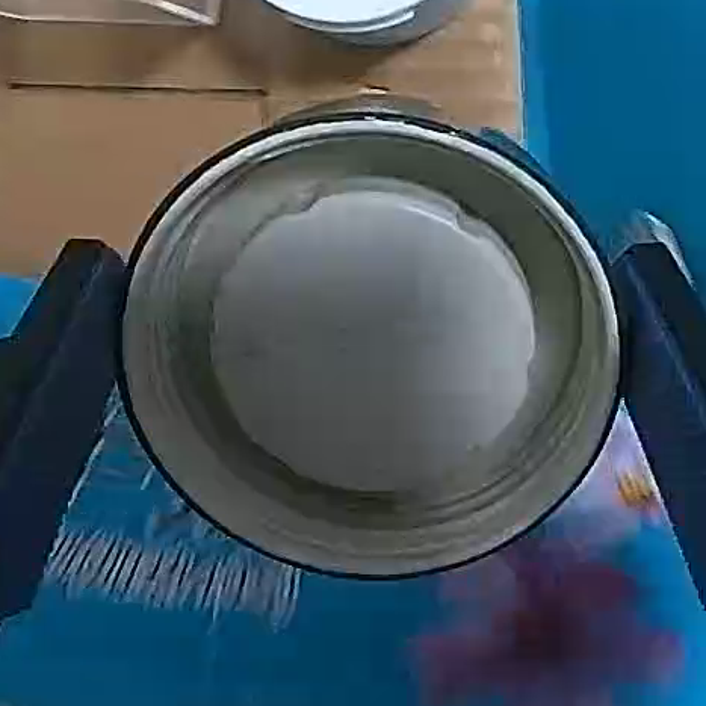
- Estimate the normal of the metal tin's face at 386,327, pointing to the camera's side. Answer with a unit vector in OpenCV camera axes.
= (-0.14, 0.38, -0.91)
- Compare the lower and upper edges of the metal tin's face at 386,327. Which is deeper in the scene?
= Lower
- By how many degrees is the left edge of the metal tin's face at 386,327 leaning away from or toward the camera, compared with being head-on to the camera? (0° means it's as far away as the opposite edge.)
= 6 degrees away
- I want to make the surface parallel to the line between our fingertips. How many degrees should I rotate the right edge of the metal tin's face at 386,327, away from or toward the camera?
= Turn it 7 degrees away from the camera
